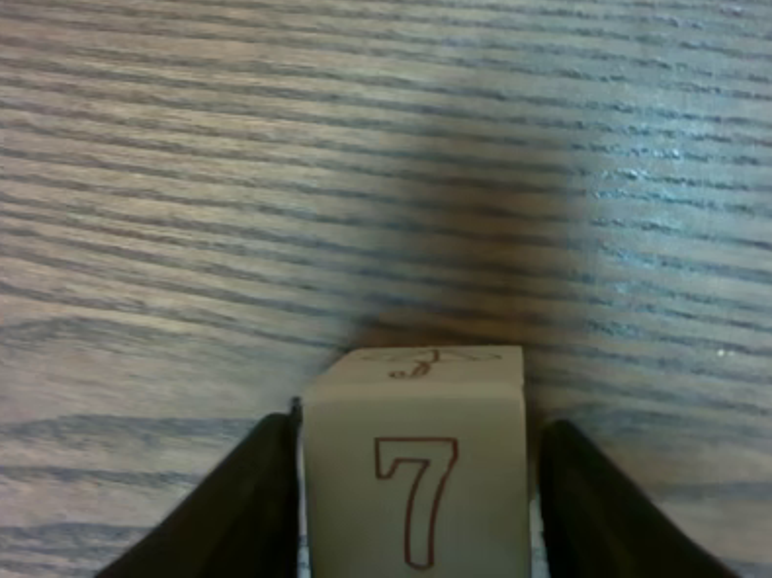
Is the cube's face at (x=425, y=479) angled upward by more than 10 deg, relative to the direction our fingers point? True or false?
True.
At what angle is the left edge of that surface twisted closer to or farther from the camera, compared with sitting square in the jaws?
Farther from the camera by 4 deg.
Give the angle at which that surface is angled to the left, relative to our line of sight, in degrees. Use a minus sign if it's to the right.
5
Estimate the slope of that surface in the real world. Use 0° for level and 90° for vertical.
4 deg.
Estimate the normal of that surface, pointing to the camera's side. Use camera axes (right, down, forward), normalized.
[-0.15, 0.03, -0.99]
